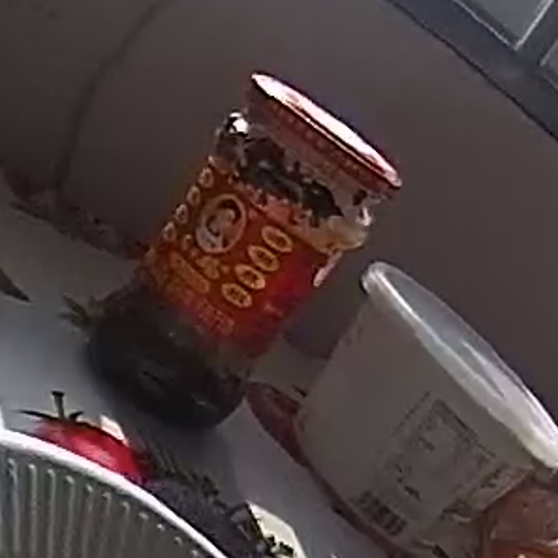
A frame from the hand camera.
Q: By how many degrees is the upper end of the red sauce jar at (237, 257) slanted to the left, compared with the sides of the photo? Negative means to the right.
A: -35
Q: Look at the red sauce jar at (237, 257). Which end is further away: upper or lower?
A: The lower end
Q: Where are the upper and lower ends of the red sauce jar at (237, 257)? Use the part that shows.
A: (336, 117) and (135, 399)
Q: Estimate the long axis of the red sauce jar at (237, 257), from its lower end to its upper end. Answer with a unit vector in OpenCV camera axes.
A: [0.60, -0.77, -0.21]
